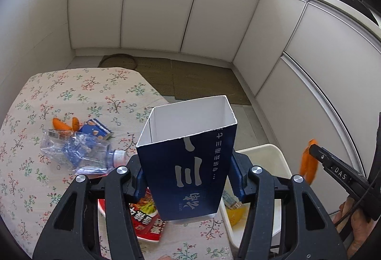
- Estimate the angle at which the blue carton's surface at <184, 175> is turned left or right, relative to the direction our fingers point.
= 8° right
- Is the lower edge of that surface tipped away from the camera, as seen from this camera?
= yes
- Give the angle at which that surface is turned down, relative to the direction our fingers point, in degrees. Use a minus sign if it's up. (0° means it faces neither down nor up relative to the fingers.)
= 5
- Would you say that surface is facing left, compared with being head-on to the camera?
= no
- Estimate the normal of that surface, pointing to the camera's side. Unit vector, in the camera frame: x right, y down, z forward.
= x=0.16, y=0.49, z=-0.86
